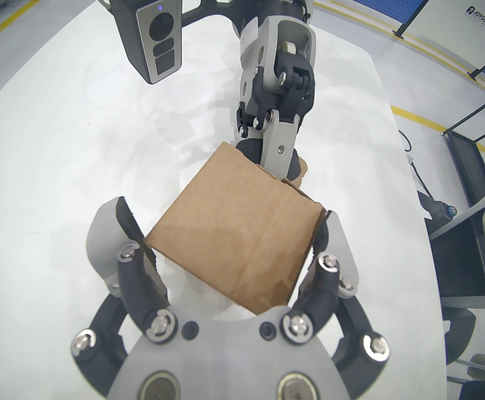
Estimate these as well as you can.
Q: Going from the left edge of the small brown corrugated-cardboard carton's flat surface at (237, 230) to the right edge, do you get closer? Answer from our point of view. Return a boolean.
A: false
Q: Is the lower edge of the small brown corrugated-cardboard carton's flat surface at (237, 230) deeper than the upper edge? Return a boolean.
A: false
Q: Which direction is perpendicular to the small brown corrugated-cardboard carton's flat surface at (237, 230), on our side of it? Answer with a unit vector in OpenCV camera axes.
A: [0.26, -0.38, -0.88]
